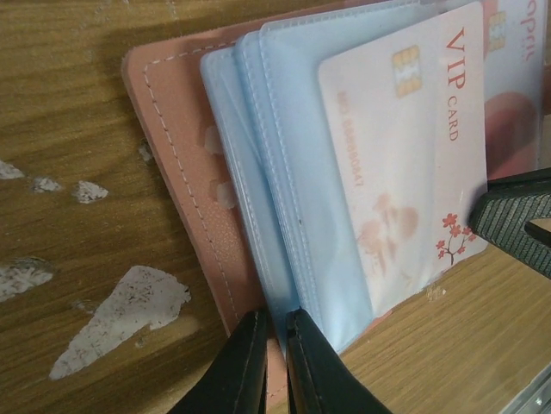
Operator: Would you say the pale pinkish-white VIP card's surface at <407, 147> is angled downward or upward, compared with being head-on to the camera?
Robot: down
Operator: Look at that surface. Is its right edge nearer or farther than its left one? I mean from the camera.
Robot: farther
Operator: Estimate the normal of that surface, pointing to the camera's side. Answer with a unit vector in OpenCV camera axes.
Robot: [0.47, 0.27, -0.84]
